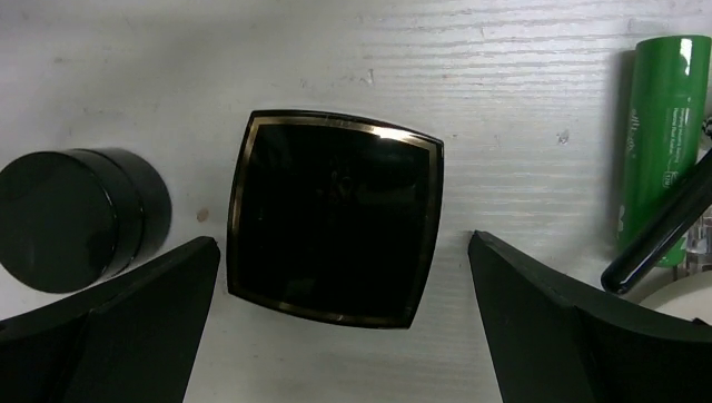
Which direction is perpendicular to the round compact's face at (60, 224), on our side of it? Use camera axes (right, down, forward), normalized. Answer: x=-0.09, y=0.13, z=-0.99
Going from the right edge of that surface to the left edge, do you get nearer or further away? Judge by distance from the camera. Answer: further away
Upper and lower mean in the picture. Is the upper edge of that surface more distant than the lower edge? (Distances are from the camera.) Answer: no
